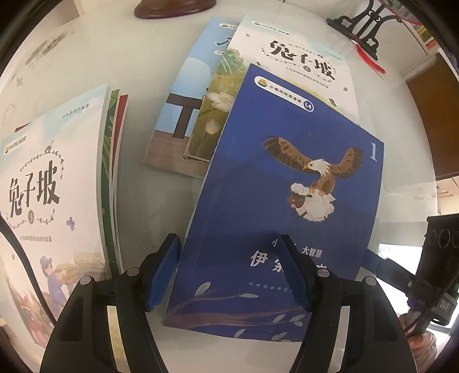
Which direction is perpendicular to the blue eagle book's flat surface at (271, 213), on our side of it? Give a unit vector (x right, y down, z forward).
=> (0.14, -0.07, -0.99)
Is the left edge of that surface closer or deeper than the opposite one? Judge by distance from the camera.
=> closer
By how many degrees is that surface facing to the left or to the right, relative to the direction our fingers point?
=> to the right by 7 degrees
